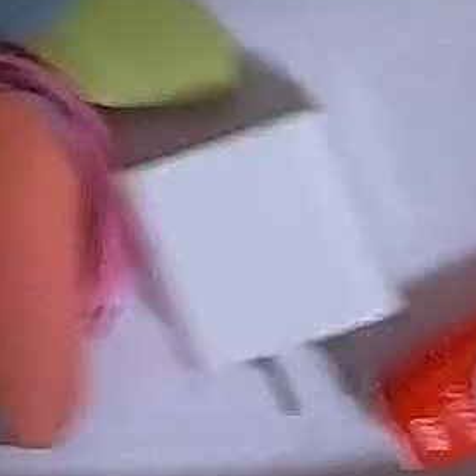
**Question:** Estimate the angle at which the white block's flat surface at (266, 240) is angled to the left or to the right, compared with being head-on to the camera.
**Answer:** 2 deg right.

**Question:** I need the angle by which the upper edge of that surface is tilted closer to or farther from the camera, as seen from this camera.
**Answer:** 4 deg closer.

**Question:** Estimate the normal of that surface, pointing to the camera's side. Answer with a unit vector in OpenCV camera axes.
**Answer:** x=0.01, y=0.07, z=-1.00

